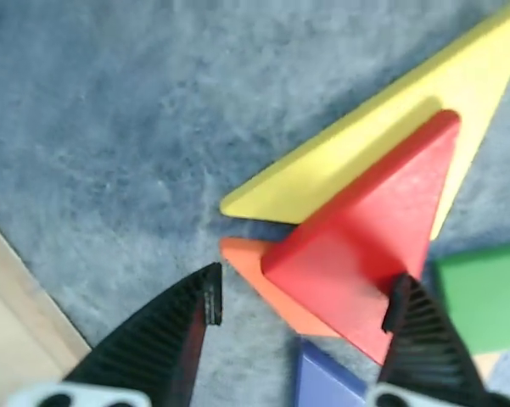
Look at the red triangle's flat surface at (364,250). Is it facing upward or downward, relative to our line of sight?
Down
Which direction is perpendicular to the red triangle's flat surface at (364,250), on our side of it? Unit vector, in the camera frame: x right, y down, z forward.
(0.01, 0.52, -0.85)
